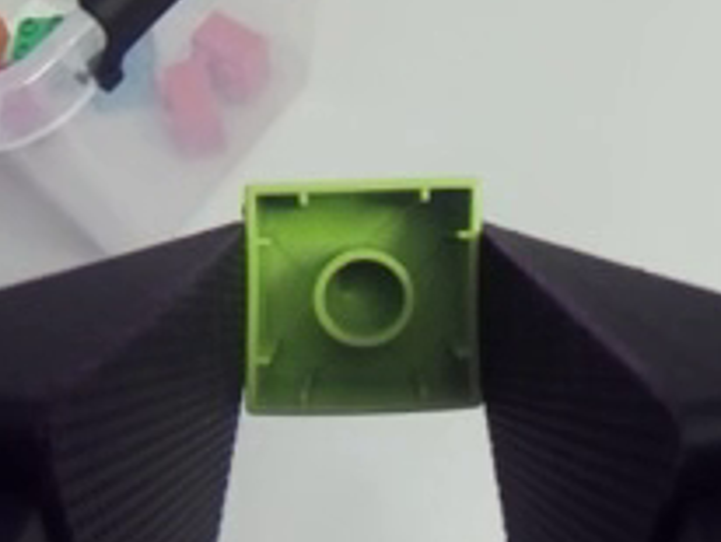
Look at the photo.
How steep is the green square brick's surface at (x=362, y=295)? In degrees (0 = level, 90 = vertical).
31 deg
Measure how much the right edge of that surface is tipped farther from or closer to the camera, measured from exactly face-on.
2 deg farther
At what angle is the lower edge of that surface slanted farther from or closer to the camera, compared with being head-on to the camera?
12 deg farther
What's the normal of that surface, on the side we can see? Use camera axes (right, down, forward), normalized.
[0.03, 0.18, -0.98]
